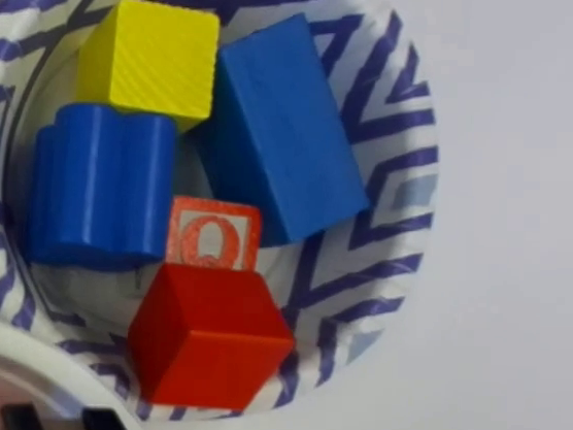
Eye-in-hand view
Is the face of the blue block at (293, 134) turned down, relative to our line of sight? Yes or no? no
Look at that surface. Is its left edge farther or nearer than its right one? nearer
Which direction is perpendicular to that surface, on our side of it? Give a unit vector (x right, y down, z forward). [0.56, -0.12, -0.82]
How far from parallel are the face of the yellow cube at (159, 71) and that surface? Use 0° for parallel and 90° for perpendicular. 1°
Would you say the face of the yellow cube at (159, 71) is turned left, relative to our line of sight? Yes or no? no
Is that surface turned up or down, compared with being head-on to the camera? up
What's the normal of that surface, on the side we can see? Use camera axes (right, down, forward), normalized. [0.55, -0.13, -0.82]
